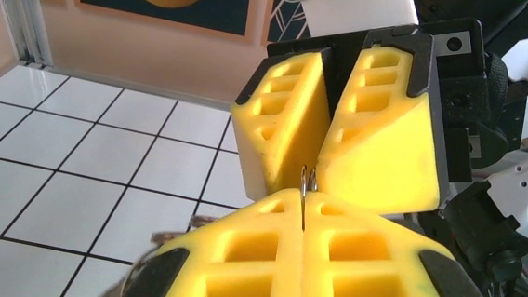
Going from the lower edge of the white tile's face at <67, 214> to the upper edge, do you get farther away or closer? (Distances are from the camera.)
farther away
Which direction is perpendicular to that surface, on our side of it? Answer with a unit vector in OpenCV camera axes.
x=0.14, y=-0.69, z=-0.71
